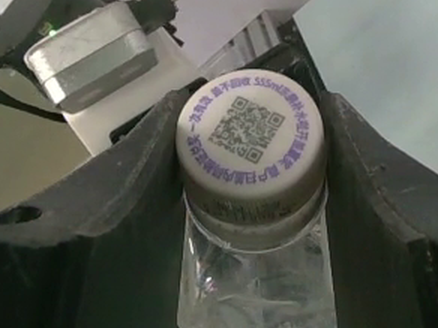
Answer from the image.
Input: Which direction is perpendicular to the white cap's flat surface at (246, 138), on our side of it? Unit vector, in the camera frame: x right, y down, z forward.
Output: (-0.07, -0.45, -0.89)
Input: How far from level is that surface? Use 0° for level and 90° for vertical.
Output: 41 degrees.
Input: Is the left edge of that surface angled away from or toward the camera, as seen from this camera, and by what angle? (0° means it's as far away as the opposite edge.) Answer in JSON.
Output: {"direction": "away", "degrees": 2}
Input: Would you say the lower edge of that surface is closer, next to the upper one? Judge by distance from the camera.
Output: Yes.
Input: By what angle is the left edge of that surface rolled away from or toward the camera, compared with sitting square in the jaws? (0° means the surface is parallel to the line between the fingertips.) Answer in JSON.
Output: {"direction": "none", "degrees": 0}
